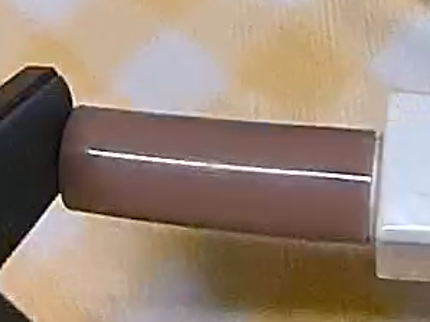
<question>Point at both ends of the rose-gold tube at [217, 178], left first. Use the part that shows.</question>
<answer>[59, 155] and [375, 195]</answer>
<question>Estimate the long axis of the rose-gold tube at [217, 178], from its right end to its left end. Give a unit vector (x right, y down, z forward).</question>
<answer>(-0.97, -0.12, 0.20)</answer>
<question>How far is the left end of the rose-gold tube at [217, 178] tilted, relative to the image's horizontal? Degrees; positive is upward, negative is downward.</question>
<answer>7</answer>
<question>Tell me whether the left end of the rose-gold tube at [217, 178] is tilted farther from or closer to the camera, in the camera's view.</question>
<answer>farther from the camera</answer>
